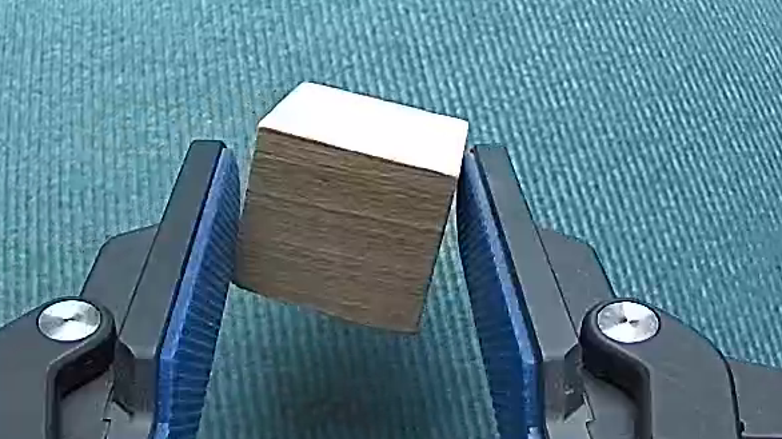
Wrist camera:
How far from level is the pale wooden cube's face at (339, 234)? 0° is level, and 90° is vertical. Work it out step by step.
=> Normal (right, down, forward): (-0.15, 0.40, -0.90)
Up: (0.17, -0.37, -0.91)
Result: 49°
